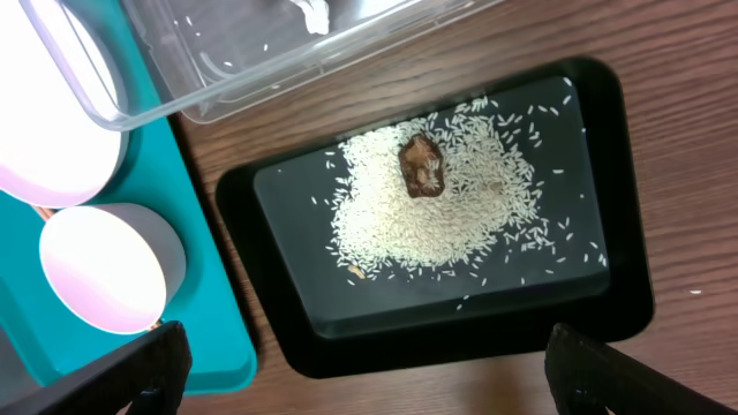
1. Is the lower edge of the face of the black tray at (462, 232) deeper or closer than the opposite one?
deeper
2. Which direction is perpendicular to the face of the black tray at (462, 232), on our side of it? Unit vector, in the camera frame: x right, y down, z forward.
x=-0.20, y=0.32, z=-0.93
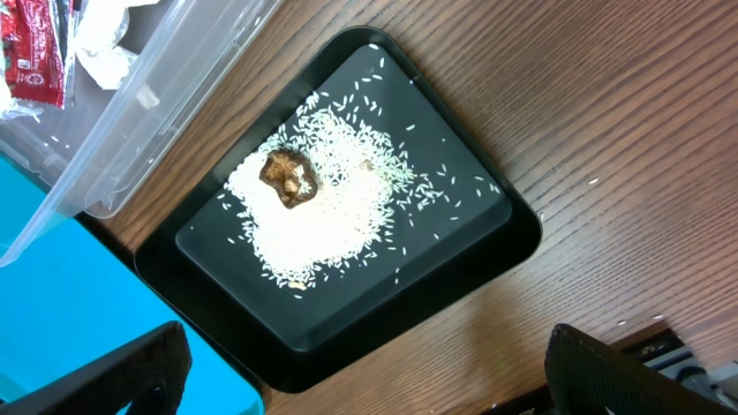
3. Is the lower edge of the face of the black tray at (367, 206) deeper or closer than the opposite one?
deeper
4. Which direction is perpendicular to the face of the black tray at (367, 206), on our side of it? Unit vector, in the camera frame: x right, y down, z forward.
x=-0.13, y=0.40, z=-0.91
